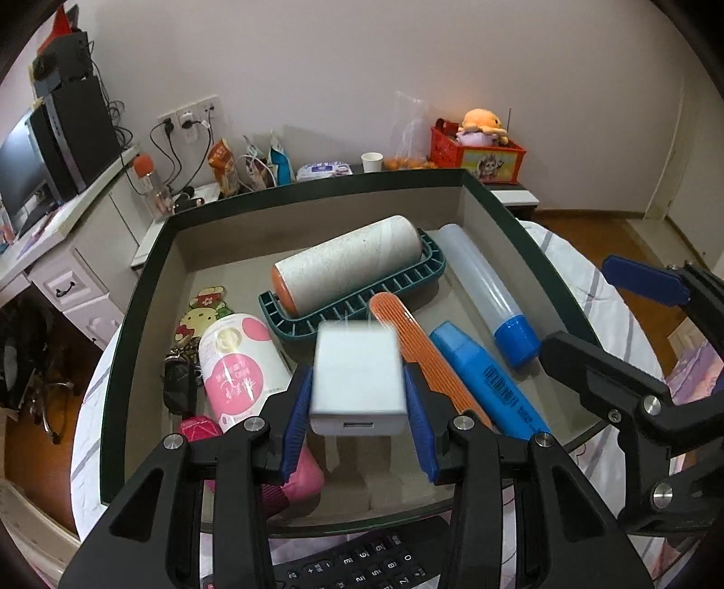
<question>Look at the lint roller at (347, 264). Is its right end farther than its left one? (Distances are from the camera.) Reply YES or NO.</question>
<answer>YES</answer>
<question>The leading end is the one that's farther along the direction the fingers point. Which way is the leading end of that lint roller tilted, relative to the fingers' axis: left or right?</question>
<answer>Right.</answer>
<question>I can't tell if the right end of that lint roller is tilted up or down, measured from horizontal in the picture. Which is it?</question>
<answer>Up.</answer>
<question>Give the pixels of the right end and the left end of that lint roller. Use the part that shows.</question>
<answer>(416, 231) and (278, 298)</answer>
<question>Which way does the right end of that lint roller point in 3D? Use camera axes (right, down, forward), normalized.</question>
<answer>[0.84, -0.45, 0.30]</answer>
